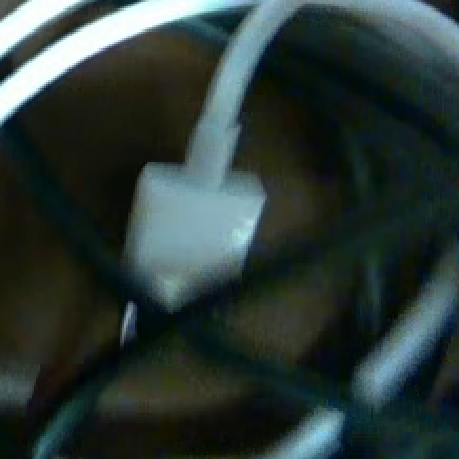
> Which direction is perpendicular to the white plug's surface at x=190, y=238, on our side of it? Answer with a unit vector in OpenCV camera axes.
(0.25, 0.33, -0.91)
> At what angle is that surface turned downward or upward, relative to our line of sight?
20 deg down.
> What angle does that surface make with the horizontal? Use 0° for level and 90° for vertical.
6 deg.
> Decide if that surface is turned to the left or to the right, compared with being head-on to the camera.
Right.
